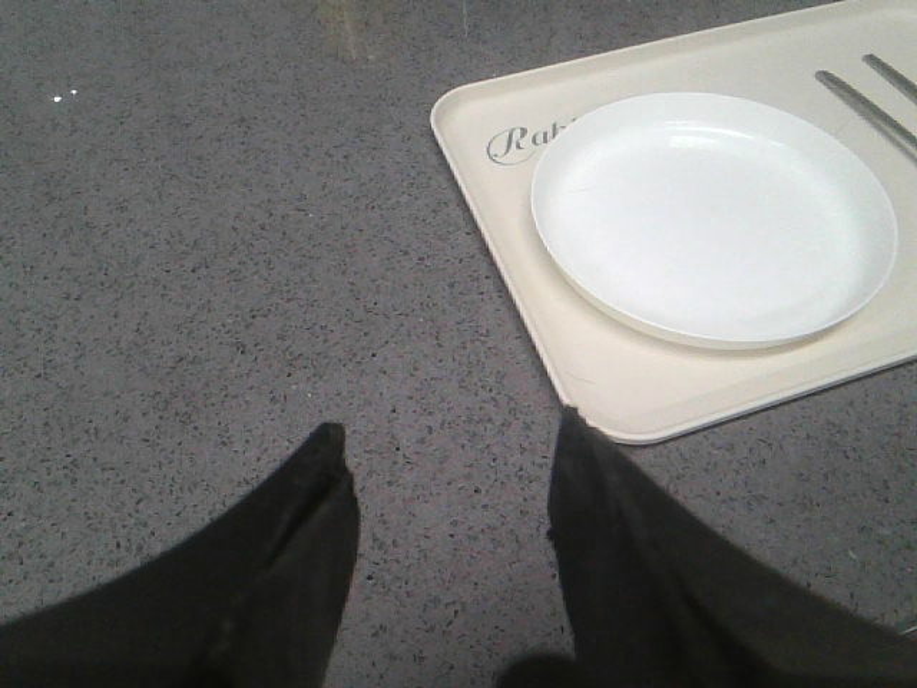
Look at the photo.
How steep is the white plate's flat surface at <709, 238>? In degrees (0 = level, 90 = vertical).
1°

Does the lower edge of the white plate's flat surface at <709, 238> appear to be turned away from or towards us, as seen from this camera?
Towards us

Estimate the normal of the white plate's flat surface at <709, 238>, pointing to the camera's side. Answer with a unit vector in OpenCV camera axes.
[-0.05, -0.57, -0.82]

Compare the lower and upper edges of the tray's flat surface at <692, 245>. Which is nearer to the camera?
The lower edge

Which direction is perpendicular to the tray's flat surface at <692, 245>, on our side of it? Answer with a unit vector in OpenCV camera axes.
[-0.05, -0.58, -0.81]

